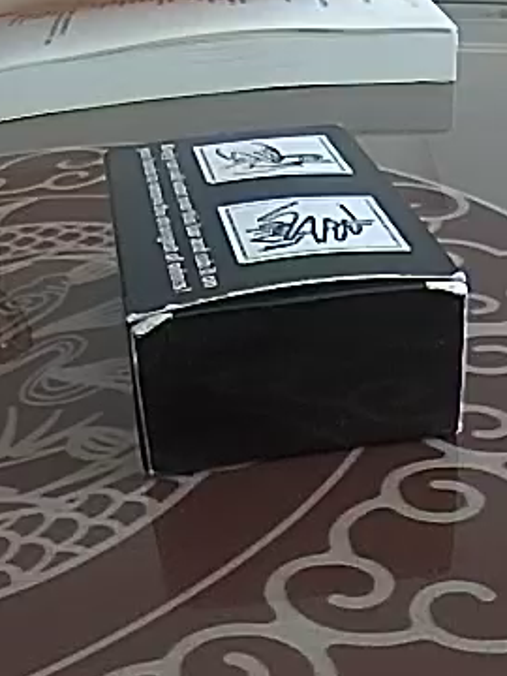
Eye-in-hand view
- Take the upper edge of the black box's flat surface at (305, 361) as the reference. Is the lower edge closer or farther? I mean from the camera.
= farther
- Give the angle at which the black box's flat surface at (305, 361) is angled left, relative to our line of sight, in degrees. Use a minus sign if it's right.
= -12
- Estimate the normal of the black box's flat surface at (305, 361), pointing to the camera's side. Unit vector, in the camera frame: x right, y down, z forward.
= (0.15, 0.43, -0.89)
